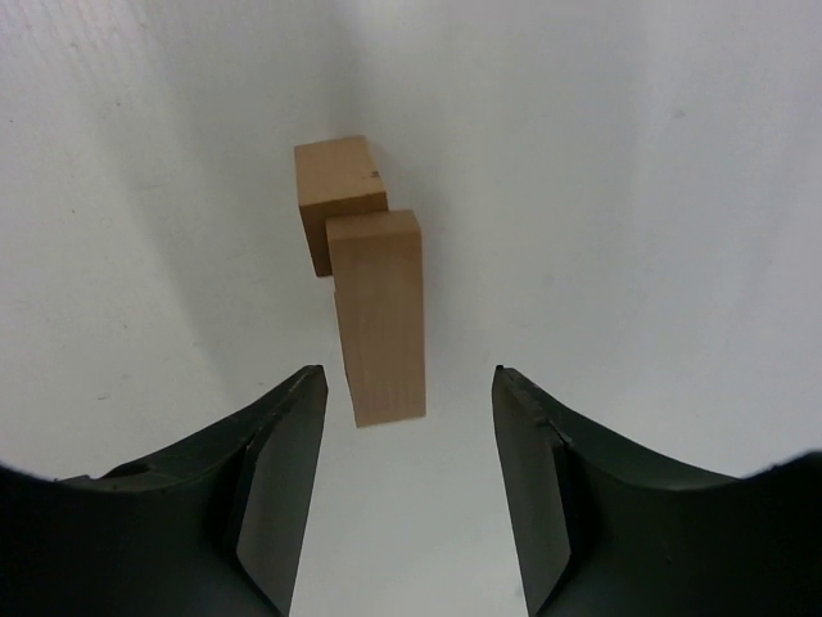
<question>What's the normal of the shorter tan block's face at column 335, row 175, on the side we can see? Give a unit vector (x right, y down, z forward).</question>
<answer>(-0.09, -0.79, -0.61)</answer>
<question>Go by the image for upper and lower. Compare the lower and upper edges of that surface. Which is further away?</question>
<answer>Upper</answer>
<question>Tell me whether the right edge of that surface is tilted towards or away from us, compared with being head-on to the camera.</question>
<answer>Towards</answer>
